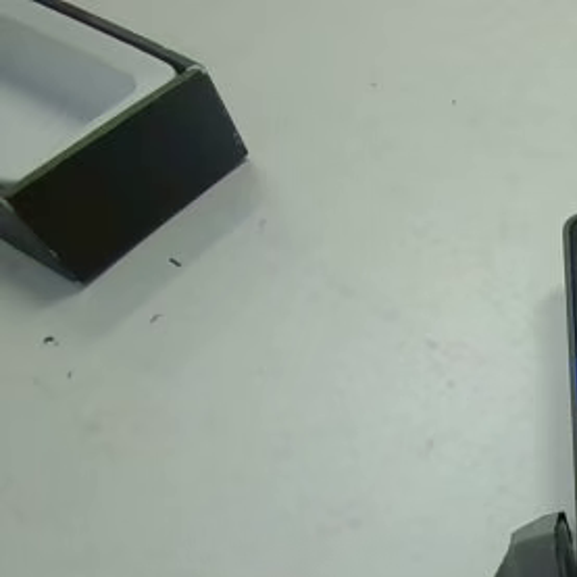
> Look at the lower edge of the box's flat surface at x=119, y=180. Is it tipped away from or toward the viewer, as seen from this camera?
Away.
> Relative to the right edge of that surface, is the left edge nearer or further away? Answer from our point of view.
Nearer.
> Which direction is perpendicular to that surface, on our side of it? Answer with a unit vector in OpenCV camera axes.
x=0.63, y=0.31, z=-0.71
